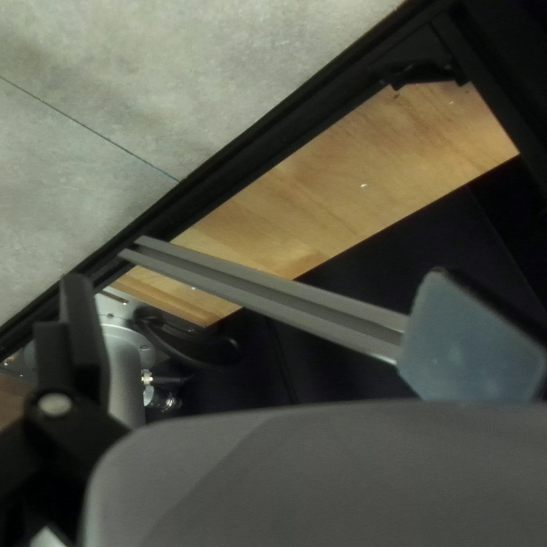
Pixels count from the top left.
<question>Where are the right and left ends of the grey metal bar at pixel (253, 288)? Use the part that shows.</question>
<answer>(404, 342) and (124, 243)</answer>
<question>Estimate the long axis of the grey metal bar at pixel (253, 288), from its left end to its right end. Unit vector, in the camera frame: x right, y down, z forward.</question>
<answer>[0.73, 0.25, -0.63]</answer>
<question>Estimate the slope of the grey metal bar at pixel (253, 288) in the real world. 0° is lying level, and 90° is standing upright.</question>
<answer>43°</answer>
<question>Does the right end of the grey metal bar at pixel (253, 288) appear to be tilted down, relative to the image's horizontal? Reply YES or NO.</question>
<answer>YES</answer>
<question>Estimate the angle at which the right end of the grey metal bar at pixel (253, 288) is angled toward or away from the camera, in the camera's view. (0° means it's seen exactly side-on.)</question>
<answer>Toward the camera by 43°</answer>
